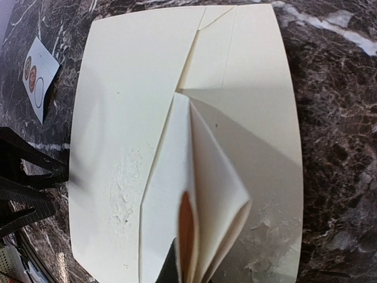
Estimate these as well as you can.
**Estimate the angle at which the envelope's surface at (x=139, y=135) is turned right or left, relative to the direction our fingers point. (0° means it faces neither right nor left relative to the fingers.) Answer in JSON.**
{"direction": "left", "degrees": 31}

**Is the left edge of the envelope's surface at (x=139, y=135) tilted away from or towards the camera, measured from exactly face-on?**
Away.

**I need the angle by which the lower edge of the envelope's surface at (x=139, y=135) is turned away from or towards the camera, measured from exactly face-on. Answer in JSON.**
{"direction": "away", "degrees": 2}

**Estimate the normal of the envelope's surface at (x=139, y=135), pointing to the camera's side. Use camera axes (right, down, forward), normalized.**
(-0.47, 0.04, -0.88)

